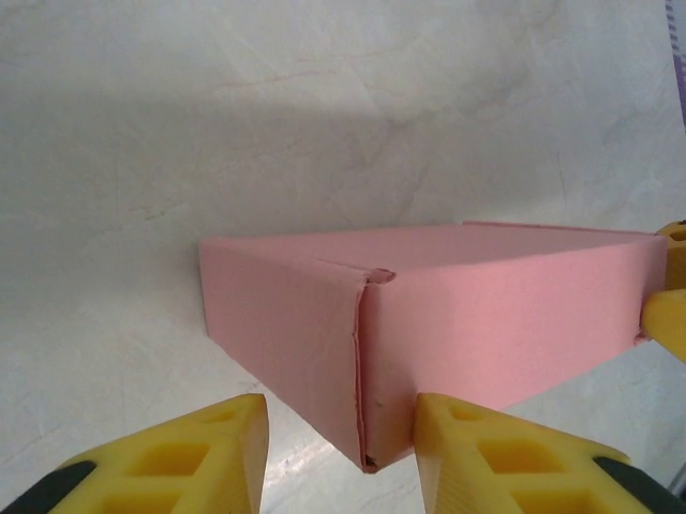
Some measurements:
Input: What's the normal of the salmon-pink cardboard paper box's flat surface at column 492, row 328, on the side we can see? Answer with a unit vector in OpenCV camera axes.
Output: [0.57, 0.12, -0.81]
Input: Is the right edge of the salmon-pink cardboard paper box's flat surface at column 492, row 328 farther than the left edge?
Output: yep
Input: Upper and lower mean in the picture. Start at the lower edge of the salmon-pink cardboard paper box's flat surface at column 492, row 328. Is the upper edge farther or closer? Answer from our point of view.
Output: closer
